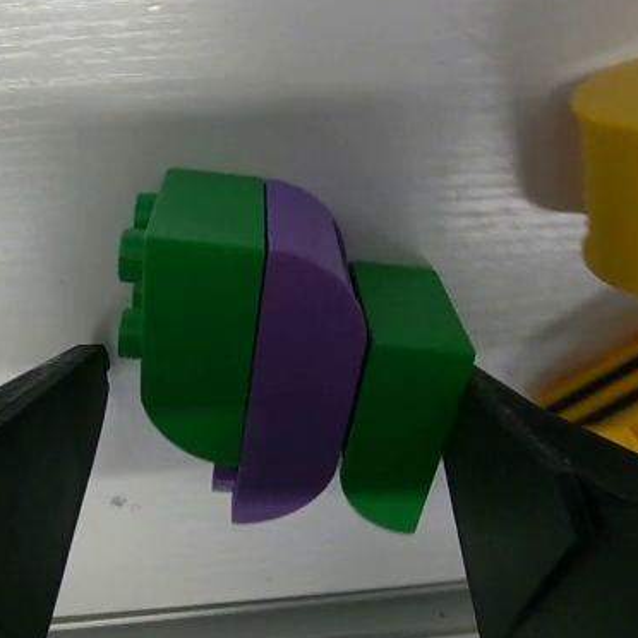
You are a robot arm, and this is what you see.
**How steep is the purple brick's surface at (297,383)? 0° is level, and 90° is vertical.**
2°.

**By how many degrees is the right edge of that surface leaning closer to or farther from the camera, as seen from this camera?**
Farther by 4°.

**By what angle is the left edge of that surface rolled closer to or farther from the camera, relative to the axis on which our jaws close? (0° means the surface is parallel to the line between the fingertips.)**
Closer by 3°.

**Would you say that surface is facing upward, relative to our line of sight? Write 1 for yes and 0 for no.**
0

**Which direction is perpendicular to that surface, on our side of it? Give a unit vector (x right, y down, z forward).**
[0.08, 0.50, -0.86]

